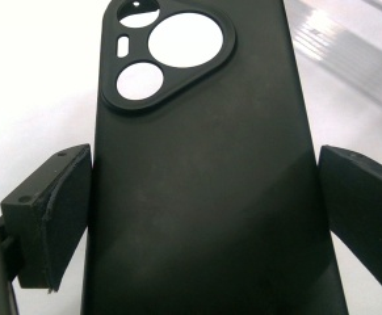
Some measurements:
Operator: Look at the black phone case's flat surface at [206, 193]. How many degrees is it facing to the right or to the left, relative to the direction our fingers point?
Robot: 4 deg to the left.
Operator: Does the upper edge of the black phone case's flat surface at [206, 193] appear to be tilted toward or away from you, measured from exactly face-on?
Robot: Away from me.
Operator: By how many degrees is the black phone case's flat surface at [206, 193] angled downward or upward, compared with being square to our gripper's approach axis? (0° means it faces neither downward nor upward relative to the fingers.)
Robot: 38 deg upward.
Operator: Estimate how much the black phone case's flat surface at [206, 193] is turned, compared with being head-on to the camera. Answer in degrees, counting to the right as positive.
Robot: 3
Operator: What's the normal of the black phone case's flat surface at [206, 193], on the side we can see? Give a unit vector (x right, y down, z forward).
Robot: x=0.00, y=-0.35, z=-0.93
